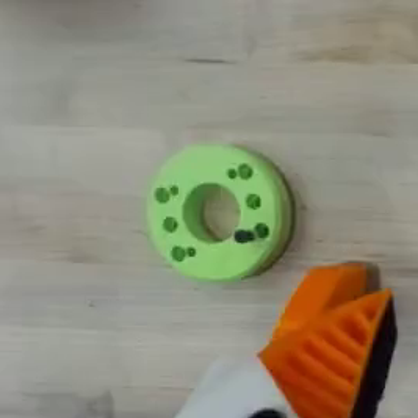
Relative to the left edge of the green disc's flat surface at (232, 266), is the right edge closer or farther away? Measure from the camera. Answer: closer
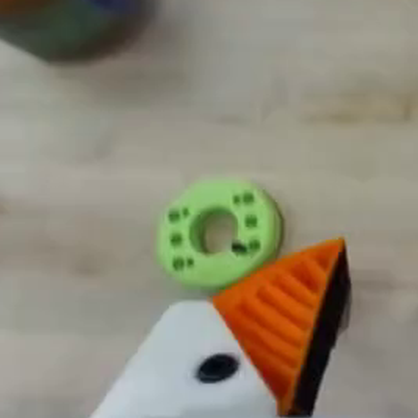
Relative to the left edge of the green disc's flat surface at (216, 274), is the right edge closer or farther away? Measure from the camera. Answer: closer
